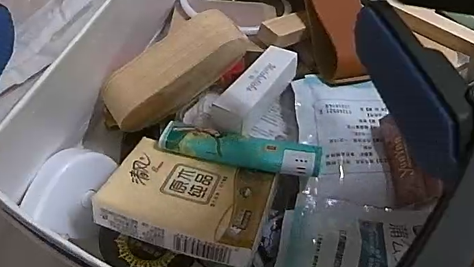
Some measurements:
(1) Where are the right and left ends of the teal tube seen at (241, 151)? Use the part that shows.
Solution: (322, 163) and (161, 133)
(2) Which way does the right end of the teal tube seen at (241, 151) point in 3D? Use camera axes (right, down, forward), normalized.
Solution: (0.97, 0.21, -0.08)
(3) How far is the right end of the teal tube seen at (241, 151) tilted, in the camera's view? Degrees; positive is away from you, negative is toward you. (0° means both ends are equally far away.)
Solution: -3
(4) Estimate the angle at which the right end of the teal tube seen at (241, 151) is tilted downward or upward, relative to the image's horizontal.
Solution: 11° down
